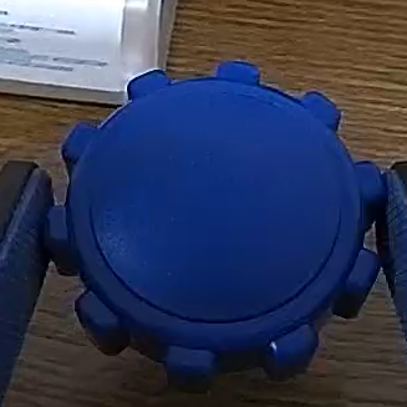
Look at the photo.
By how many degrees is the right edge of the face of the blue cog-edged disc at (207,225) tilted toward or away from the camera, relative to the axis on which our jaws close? Away by 1 deg
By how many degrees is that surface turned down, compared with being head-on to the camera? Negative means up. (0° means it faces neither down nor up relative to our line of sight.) -16
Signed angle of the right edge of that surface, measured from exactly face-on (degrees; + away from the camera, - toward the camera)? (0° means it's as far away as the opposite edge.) 1
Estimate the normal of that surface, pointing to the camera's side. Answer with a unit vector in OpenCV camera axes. x=0.01, y=-0.31, z=-0.95
